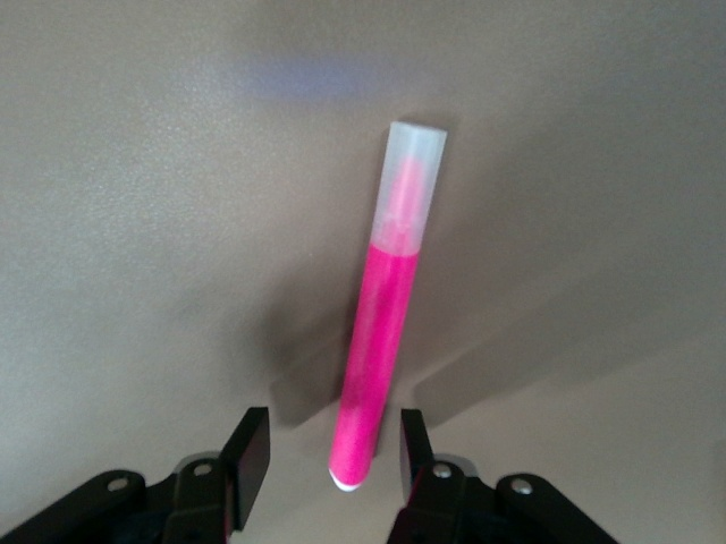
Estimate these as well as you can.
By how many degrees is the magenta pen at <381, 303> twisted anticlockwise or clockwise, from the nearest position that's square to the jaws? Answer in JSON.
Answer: {"direction": "clockwise", "degrees": 11}
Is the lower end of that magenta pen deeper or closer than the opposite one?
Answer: deeper
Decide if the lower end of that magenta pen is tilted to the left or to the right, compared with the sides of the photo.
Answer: left
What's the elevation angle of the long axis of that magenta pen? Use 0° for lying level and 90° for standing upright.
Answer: 3°
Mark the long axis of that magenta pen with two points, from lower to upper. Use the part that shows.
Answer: <343, 490> and <418, 125>
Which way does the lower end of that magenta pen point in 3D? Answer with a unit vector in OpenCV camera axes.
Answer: (-0.17, 0.92, 0.34)
